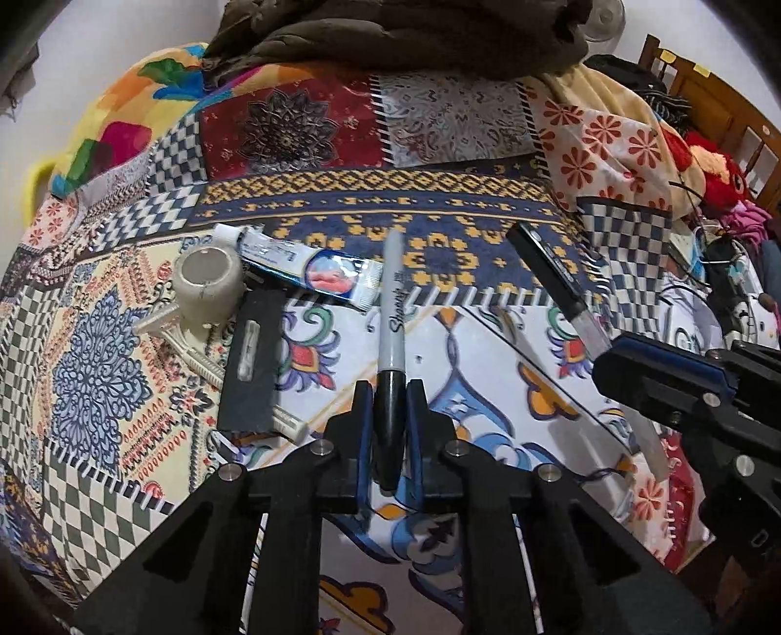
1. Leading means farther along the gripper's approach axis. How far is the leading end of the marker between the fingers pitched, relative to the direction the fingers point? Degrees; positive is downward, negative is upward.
-42
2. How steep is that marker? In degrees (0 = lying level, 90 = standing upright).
4 degrees
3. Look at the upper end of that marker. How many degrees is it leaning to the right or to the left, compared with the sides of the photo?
1 degree right
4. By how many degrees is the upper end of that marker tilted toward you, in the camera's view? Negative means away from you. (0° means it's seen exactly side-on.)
-30
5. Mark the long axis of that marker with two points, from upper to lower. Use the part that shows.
[394, 229] and [388, 492]
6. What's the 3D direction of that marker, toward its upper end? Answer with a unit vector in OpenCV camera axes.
(0.02, -0.84, 0.54)
